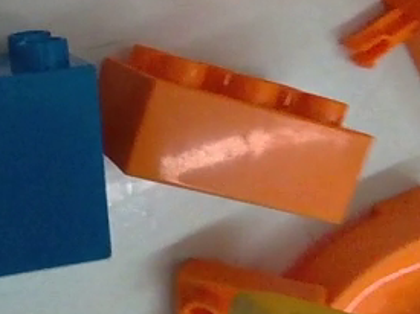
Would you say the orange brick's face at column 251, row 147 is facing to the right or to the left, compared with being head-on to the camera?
right
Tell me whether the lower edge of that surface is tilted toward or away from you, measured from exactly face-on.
away
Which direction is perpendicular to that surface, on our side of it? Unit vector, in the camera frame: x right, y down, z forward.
(0.42, 0.30, -0.86)
